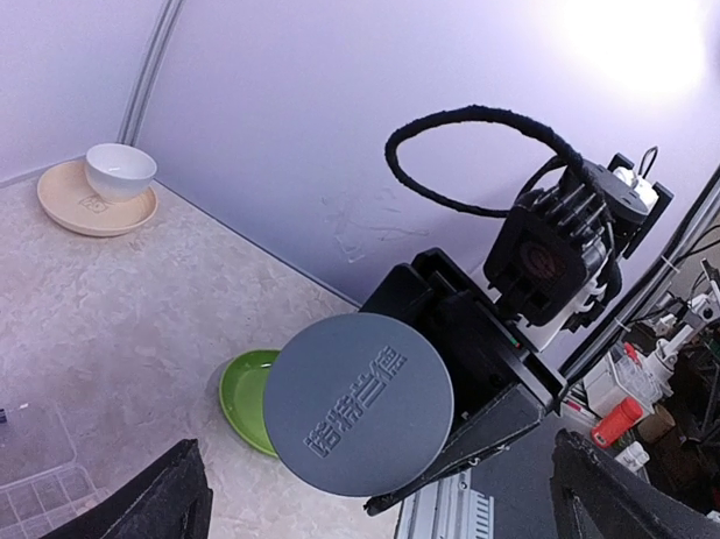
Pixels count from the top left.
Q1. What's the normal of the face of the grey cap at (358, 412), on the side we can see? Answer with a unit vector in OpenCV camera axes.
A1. x=-0.05, y=-0.41, z=-0.91

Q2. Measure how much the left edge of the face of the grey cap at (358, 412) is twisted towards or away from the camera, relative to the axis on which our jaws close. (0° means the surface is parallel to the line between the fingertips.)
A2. 0 deg

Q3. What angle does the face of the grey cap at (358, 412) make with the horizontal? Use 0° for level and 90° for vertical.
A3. 45 deg

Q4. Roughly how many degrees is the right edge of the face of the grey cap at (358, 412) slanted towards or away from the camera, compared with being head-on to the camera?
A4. 3 deg towards

